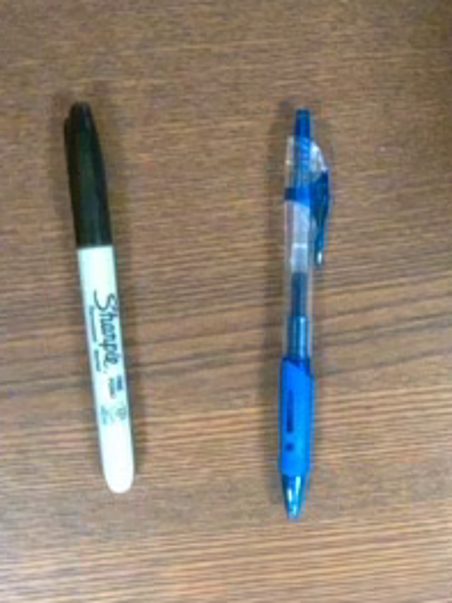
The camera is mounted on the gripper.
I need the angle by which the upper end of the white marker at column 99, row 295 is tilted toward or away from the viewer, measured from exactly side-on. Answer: 4 degrees toward.
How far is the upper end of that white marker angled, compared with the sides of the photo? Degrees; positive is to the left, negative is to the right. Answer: 6
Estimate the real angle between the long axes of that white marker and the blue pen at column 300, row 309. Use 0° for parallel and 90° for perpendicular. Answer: 10 degrees.
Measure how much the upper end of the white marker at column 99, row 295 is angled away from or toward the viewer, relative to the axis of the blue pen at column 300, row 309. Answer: 1 degree toward.
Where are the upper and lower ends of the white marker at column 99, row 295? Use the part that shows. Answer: column 79, row 104 and column 121, row 492
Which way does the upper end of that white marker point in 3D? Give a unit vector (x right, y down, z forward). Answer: [-0.11, -0.99, -0.09]
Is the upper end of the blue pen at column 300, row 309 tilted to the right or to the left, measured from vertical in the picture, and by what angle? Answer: 3 degrees right.
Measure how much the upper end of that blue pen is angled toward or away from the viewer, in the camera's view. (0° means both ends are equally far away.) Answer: 3 degrees toward.
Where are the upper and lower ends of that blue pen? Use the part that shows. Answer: column 310, row 111 and column 290, row 519
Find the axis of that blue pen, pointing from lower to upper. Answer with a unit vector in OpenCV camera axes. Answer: [0.05, -1.00, -0.05]
